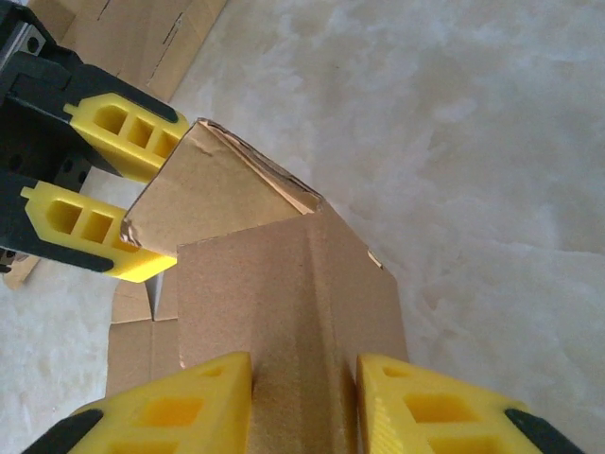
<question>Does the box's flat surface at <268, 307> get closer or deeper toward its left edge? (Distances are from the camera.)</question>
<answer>Deeper.</answer>
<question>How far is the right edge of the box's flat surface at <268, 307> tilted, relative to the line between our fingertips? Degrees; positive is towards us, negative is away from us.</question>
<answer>26</answer>
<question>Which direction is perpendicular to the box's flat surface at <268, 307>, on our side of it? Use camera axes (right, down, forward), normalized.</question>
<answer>(-0.44, -0.24, -0.86)</answer>
